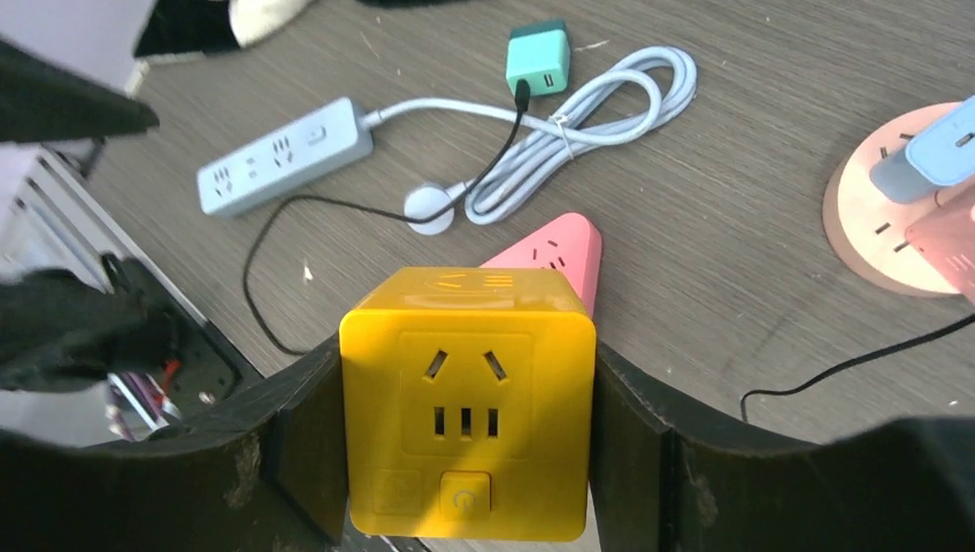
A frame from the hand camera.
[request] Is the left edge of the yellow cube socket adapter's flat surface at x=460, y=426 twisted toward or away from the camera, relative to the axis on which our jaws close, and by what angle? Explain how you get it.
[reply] Normal (right, down, forward): x=-0.01, y=0.01, z=-1.00
Line between the fingertips: x=1.00, y=0.00, z=0.02
Result: Away by 1 degree
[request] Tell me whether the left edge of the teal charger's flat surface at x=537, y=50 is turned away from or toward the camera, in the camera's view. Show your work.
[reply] Normal (right, down, forward): x=-0.34, y=-0.31, z=-0.89
Result: Away
